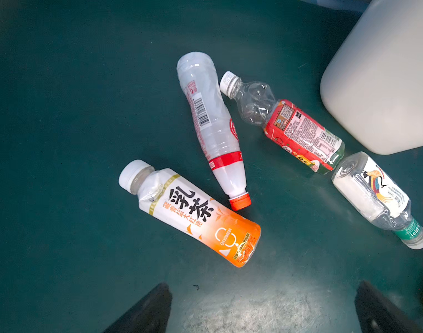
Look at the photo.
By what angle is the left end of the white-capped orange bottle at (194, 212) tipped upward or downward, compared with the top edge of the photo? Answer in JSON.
{"direction": "up", "degrees": 33}
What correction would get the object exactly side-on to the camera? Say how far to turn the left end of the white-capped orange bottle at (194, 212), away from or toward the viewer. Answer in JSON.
{"turn": "toward", "degrees": 7}
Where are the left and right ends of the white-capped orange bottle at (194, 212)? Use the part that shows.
(124, 167) and (254, 251)
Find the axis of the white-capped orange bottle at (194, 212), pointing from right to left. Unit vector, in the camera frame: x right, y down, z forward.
[-0.83, -0.54, 0.17]
